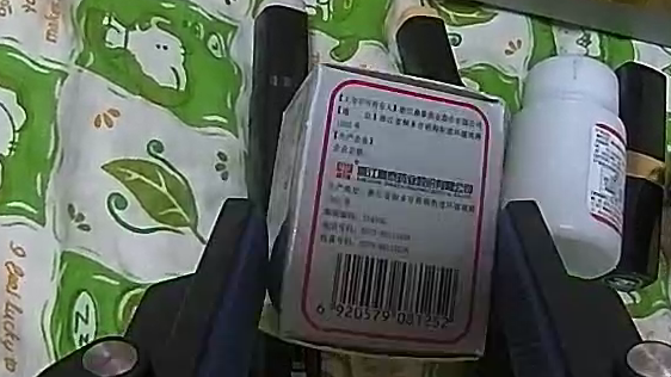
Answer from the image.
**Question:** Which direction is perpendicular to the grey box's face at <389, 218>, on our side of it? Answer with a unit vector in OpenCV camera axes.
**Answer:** [0.28, -0.11, -0.95]

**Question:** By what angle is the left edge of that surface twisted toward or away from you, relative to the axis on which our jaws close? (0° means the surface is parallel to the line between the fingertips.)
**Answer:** 19° toward

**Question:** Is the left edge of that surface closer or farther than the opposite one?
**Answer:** Closer

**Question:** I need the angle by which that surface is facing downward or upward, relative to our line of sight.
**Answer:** 5° up

